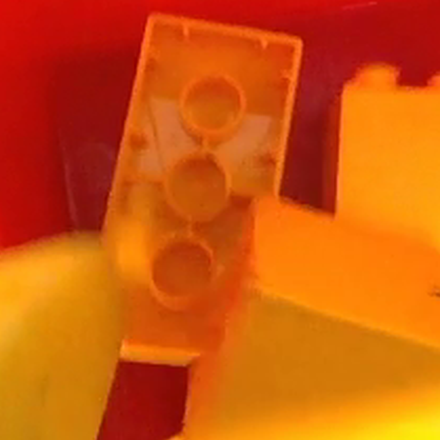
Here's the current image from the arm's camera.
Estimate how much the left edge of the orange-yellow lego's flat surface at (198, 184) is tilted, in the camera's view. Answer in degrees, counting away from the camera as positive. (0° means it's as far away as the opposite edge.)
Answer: -1
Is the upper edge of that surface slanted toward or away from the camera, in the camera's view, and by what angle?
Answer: away by 5°
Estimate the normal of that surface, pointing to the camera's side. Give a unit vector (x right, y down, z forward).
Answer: x=0.04, y=-0.04, z=-1.00
